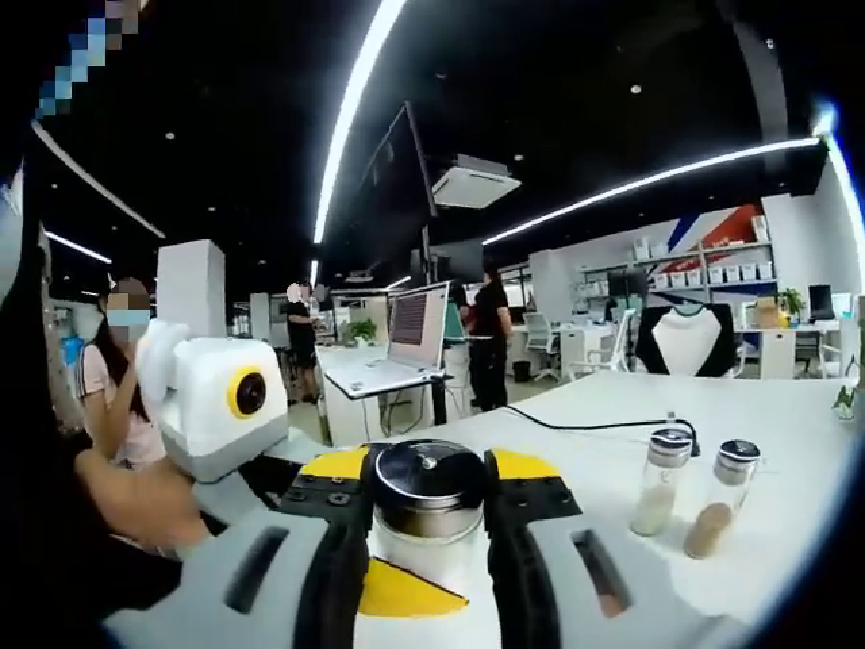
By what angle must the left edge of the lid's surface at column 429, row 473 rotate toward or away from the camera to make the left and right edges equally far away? turn it away from the camera by 5 degrees
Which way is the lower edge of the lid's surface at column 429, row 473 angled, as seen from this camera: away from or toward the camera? toward
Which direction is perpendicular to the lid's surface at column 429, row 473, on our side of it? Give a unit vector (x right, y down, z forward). [0.07, -0.95, -0.29]
